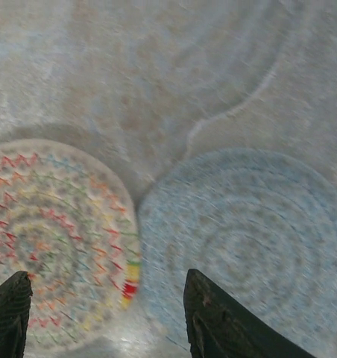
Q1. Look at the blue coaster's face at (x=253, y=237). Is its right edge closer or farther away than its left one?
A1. farther away

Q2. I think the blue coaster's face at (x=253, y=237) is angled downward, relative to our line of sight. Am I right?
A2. yes

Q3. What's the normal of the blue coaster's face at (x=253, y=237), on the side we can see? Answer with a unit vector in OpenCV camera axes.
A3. (0.11, 0.09, -0.99)

